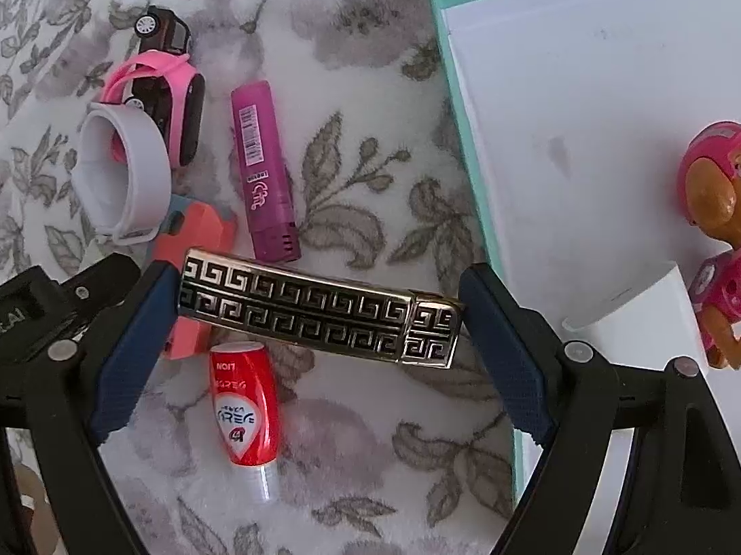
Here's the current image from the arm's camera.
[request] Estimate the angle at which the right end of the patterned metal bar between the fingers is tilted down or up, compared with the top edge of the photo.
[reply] 12 degrees down.
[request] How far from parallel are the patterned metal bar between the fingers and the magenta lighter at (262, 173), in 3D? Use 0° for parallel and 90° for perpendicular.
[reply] 65 degrees.
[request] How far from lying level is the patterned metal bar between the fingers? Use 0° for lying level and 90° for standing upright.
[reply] 18 degrees.
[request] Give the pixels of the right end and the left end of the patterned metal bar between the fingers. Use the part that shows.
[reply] (457, 338) and (180, 277)
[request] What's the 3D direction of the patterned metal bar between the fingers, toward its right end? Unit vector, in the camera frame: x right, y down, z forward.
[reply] (0.98, 0.20, 0.08)
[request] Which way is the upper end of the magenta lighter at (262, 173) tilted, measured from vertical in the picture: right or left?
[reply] Left.
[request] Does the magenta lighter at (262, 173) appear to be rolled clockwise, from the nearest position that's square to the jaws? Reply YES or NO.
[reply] NO
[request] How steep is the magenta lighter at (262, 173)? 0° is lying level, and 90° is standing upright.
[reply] 0 degrees.
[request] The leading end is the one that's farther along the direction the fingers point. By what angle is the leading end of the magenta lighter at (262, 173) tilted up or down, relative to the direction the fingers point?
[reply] 55 degrees up.
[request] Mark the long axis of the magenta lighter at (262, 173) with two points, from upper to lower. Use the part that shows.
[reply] (247, 82) and (279, 262)
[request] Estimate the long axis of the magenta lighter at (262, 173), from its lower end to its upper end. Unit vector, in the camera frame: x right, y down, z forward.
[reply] (-0.23, -0.97, 0.01)
